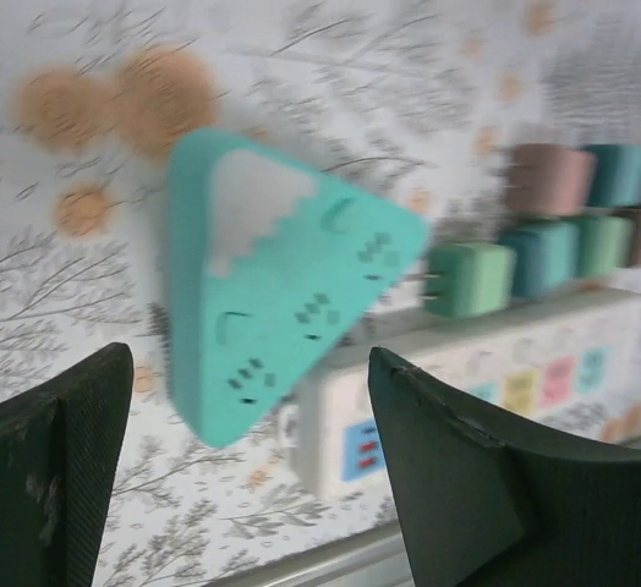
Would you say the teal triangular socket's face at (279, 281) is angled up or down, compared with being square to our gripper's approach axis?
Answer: Up
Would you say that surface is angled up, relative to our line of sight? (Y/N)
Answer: N
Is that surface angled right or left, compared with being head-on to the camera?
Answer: Right
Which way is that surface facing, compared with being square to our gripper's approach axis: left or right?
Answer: Right
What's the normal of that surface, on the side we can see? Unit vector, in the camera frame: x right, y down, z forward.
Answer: (0.65, 0.33, -0.69)
